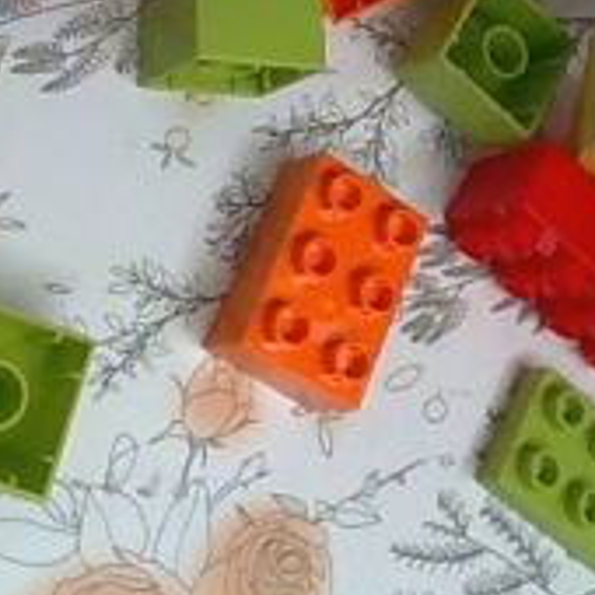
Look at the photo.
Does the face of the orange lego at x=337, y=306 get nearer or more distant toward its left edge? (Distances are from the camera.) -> nearer
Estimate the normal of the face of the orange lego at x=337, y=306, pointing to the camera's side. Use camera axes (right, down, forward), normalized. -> x=0.46, y=-0.08, z=-0.88
